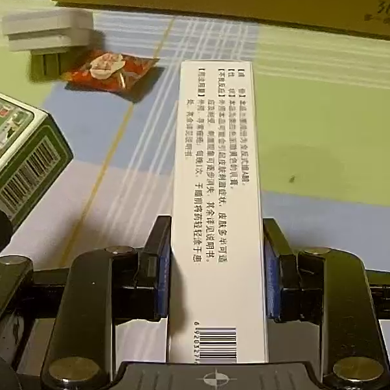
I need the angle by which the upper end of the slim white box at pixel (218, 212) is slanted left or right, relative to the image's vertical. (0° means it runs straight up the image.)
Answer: Left by 1 degree
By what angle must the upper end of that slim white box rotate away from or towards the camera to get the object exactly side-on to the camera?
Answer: Turn it towards the camera by 26 degrees
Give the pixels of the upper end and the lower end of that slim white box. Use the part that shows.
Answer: (216, 60) and (219, 363)
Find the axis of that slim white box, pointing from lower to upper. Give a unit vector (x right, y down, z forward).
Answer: x=0.01, y=-0.90, z=0.43
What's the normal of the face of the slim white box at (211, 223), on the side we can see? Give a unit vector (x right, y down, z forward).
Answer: x=-0.06, y=-0.43, z=-0.90
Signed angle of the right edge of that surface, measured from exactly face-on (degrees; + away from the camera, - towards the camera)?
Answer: -2
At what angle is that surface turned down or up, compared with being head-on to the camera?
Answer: Up by 22 degrees
